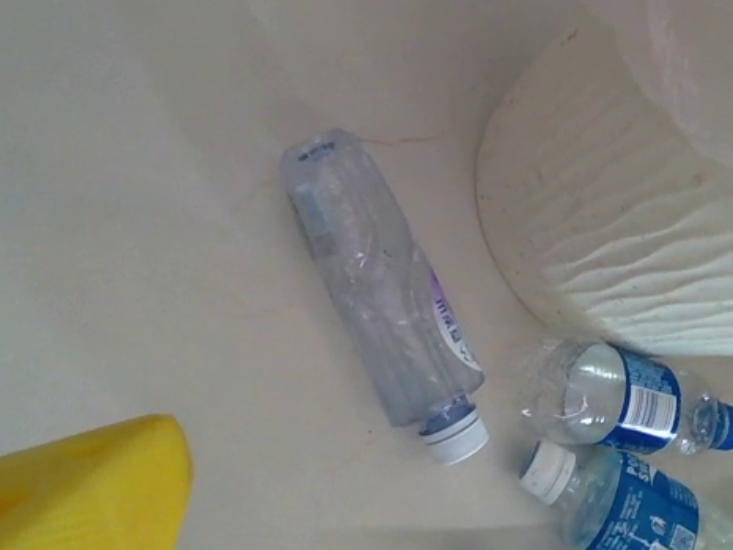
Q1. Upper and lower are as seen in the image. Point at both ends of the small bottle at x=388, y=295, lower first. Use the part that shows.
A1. x=468, y=456 and x=310, y=138

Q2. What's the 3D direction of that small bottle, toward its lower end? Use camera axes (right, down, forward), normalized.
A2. [0.44, 0.89, -0.08]

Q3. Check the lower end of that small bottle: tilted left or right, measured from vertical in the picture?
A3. right

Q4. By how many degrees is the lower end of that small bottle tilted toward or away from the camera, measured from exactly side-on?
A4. toward by 2°

